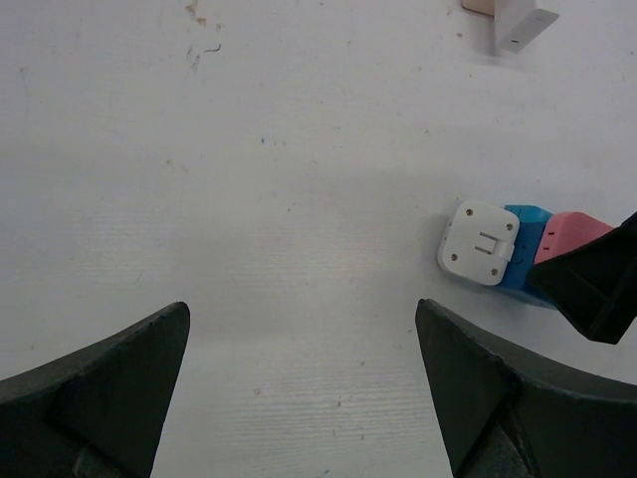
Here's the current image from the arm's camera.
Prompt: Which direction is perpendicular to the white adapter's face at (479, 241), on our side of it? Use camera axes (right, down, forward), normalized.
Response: x=-0.16, y=-0.04, z=-0.99

